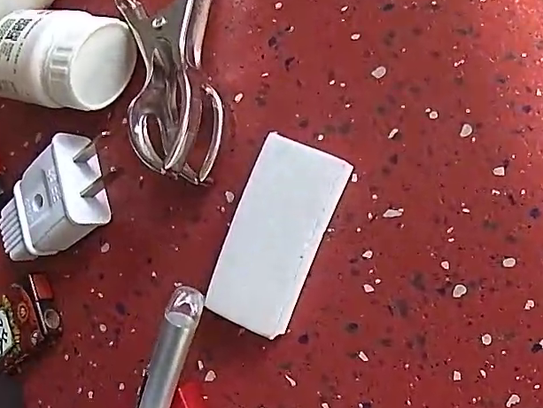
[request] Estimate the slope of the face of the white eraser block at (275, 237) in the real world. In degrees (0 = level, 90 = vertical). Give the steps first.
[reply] Normal (right, down, forward): [-0.37, -0.08, -0.93]
Up: [-0.43, -0.09, -0.90]
Result: 4 degrees.
